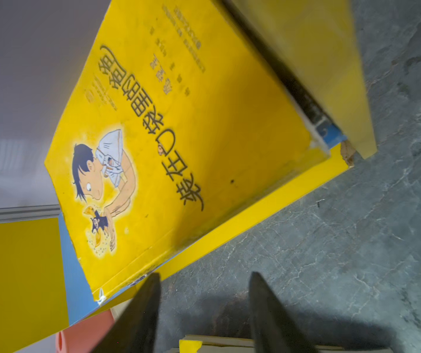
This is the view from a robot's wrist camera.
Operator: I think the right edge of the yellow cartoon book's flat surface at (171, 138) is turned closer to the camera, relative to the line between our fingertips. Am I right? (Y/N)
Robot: Y
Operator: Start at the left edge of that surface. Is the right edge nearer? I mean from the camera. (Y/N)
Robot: Y
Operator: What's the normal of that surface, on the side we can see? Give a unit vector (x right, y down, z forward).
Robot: [-0.59, 0.09, -0.80]
